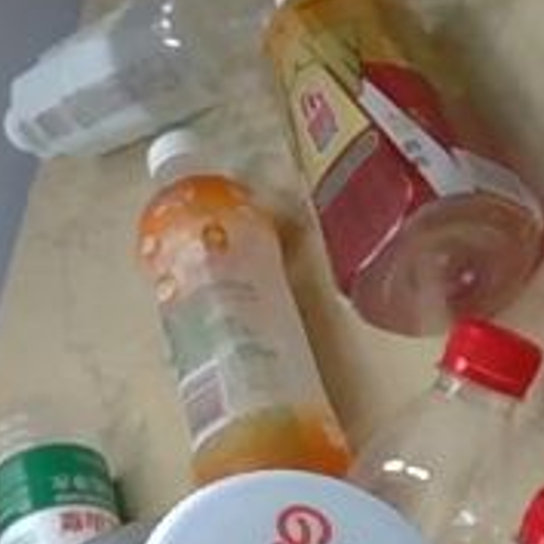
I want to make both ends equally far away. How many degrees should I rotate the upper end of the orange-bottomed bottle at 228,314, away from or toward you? turn it 42 degrees toward me
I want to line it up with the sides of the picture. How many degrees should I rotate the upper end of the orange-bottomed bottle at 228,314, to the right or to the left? turn it 16 degrees right
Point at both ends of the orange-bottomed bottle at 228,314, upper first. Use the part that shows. 174,131 and 281,493
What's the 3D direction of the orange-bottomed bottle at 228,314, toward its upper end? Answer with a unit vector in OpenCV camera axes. [-0.24, -0.71, 0.67]
